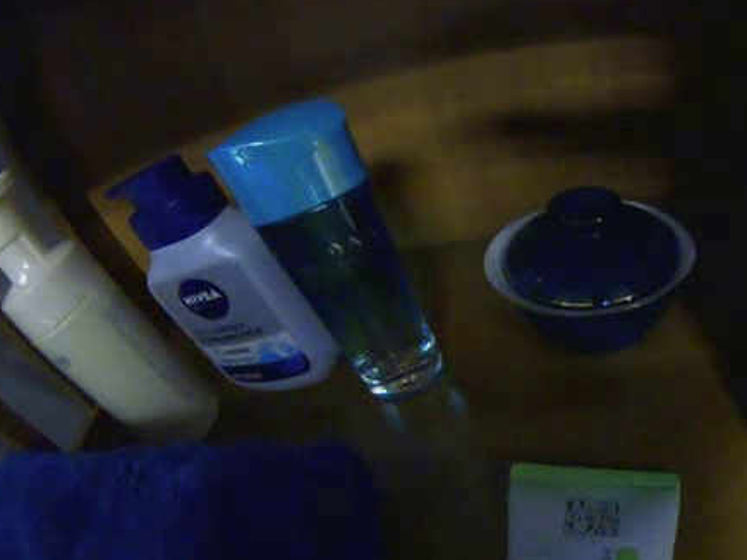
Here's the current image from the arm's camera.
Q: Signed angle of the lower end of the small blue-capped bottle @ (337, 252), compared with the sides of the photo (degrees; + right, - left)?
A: 30
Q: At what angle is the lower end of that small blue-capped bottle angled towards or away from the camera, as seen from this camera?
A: 34 degrees away.
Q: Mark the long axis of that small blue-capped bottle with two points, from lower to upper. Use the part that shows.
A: (421, 390) and (263, 117)
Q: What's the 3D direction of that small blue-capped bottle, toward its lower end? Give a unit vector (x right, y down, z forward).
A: x=0.37, y=0.73, z=0.57
